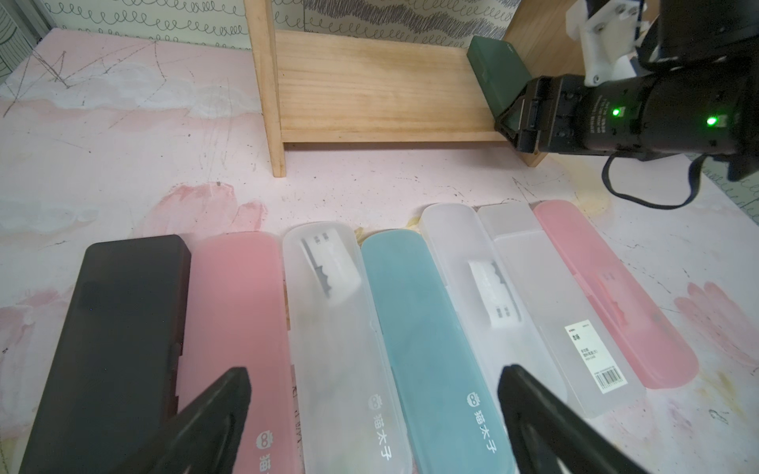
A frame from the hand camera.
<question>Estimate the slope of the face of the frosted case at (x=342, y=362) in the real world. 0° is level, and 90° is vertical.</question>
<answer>2 deg</answer>
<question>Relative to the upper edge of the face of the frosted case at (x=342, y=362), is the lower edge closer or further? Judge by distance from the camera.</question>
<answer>closer</answer>
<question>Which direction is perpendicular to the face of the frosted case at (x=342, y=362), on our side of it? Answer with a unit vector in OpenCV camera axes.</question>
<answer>(0.22, -0.55, -0.81)</answer>
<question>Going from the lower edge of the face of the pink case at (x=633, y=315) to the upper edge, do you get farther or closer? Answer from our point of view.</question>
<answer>farther</answer>
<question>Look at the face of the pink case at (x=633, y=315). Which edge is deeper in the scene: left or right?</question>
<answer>the right edge</answer>
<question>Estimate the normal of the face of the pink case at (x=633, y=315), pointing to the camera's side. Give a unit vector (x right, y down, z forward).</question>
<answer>(0.16, -0.53, -0.83)</answer>
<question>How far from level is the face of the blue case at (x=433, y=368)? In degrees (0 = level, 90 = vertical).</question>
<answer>2 deg</answer>
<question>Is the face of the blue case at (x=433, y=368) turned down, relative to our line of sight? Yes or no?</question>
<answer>no</answer>
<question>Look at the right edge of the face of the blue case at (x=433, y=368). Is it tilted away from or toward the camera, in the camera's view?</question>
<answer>away from the camera</answer>
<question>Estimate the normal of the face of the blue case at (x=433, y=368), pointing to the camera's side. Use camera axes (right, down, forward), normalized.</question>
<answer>(0.19, -0.55, -0.81)</answer>
